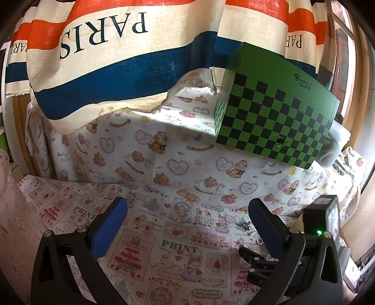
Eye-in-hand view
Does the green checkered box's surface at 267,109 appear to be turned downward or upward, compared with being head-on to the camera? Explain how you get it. Normal (right, down, forward): (-0.15, 0.52, -0.84)
Result: down
